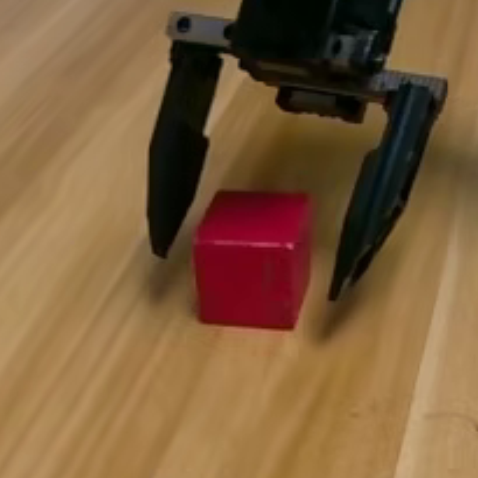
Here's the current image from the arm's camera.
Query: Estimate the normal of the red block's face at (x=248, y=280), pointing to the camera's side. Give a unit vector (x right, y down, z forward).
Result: [-0.22, 0.45, -0.86]
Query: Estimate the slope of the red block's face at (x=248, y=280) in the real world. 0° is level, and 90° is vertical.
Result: 85°.
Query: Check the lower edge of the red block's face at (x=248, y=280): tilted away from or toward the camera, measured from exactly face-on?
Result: Away.
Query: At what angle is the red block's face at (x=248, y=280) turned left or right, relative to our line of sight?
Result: Left by 14°.
